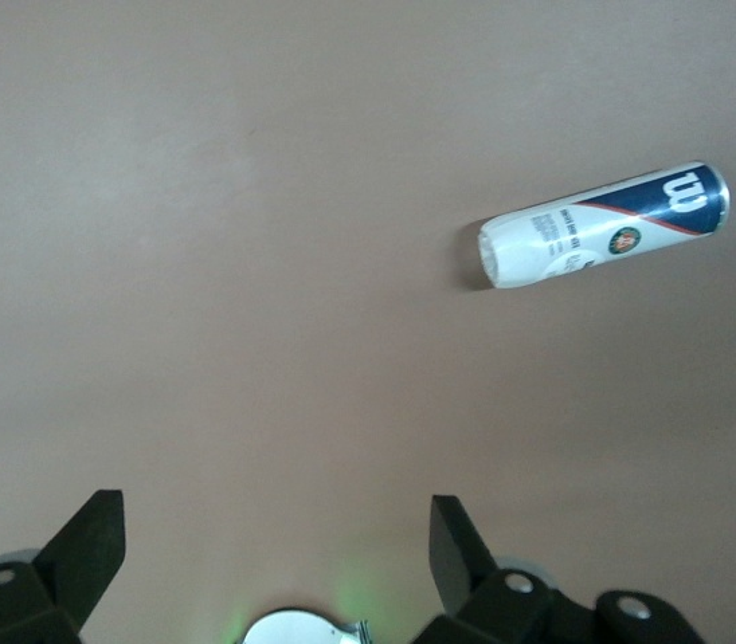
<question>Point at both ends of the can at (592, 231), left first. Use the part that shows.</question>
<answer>(481, 260) and (729, 194)</answer>
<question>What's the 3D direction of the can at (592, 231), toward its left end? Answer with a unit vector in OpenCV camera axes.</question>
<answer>x=-0.97, y=0.25, z=0.01</answer>
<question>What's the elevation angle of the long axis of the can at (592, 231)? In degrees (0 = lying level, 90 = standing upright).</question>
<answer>0°</answer>
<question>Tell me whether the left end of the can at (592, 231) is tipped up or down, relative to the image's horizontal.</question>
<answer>down</answer>
